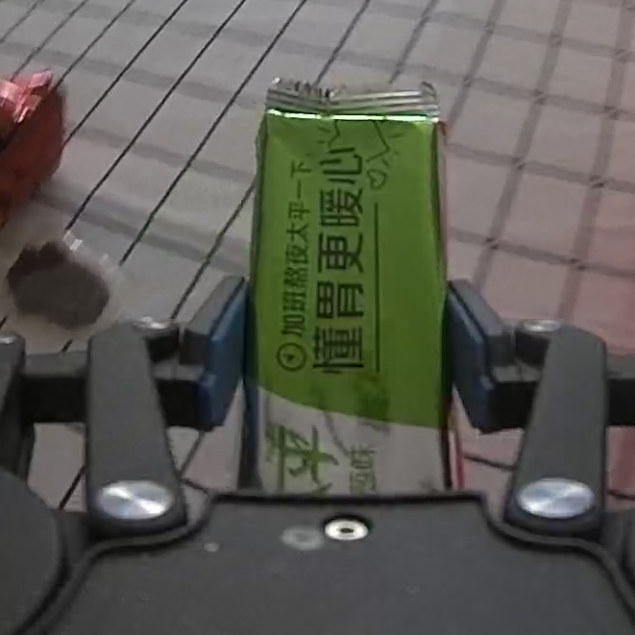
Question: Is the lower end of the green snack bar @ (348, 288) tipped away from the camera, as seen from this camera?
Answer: No

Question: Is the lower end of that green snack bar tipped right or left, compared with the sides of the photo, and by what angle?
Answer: 0°

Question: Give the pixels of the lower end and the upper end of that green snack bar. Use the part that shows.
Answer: (349, 493) and (348, 82)

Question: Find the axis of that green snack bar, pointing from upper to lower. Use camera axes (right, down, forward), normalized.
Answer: [-0.01, 0.97, -0.24]

